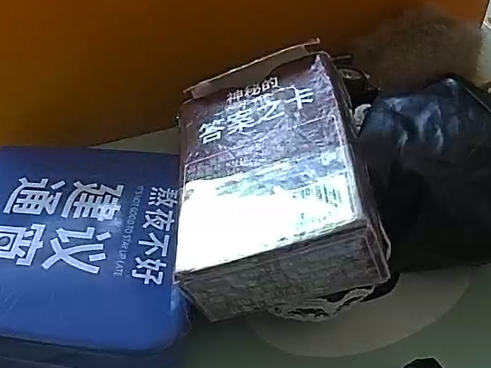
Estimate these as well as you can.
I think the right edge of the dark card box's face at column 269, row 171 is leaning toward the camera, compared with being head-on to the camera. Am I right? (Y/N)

Y

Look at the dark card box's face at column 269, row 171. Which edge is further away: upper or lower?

upper

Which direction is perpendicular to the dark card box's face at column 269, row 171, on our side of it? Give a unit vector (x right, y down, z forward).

[-0.31, -0.67, -0.68]

